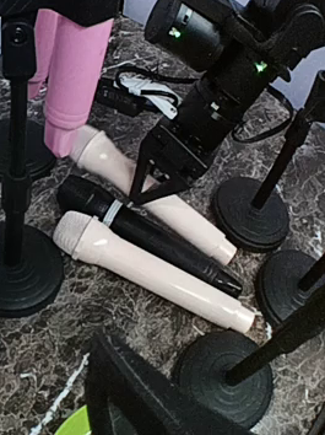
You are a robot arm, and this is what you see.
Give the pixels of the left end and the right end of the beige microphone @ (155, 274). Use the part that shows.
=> (59, 223) and (251, 325)
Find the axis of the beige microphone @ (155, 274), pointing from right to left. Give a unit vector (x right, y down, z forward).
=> x=-0.89, y=-0.45, z=-0.11
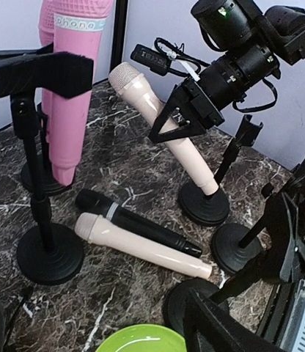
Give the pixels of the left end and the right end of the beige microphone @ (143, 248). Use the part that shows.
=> (77, 221) and (210, 273)
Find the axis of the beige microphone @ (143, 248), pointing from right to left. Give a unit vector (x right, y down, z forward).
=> x=-0.93, y=-0.37, z=-0.07
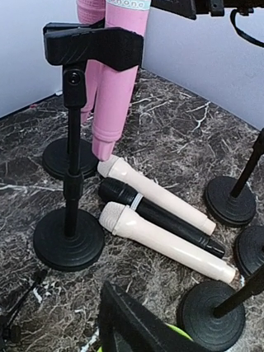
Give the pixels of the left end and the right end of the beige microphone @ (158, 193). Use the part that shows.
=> (101, 159) and (213, 230)
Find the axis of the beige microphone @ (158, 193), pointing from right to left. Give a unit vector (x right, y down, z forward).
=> x=-0.85, y=-0.51, z=0.16
